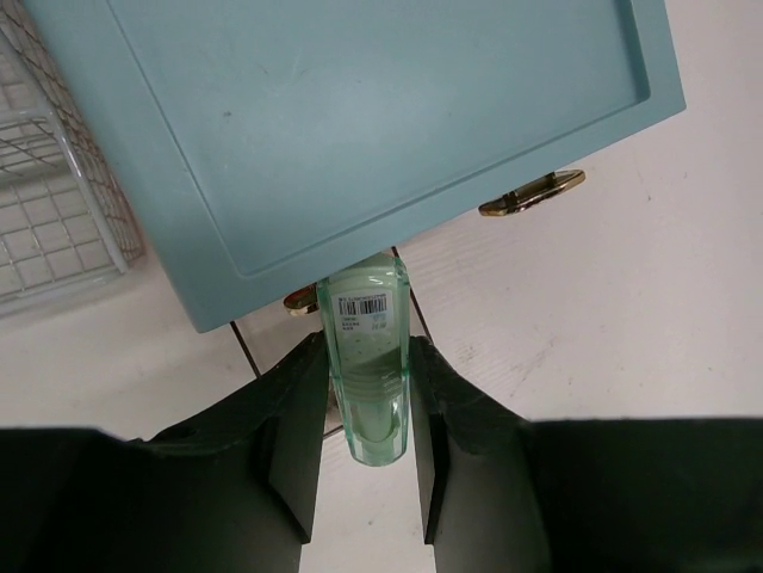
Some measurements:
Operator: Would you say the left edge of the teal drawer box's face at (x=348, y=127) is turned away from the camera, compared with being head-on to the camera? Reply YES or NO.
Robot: NO
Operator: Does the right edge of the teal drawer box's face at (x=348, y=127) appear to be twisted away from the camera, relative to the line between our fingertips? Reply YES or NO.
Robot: YES
